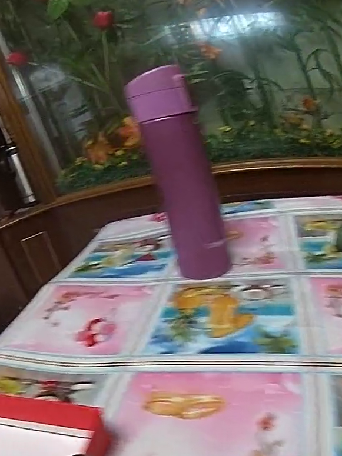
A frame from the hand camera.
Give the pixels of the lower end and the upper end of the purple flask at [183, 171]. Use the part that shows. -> [207, 278] and [148, 69]
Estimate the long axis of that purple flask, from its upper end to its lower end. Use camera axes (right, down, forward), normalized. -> [0.22, 0.92, 0.32]
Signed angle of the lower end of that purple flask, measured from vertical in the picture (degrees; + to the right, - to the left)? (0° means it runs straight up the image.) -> 16
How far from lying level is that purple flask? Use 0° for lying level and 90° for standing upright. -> 88°
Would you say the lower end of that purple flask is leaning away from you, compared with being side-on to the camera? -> Yes
